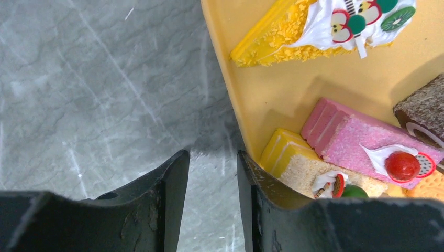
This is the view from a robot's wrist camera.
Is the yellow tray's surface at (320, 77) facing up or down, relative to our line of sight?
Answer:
down
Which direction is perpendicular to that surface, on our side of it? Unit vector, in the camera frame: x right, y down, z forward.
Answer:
[0.04, 0.41, -0.91]
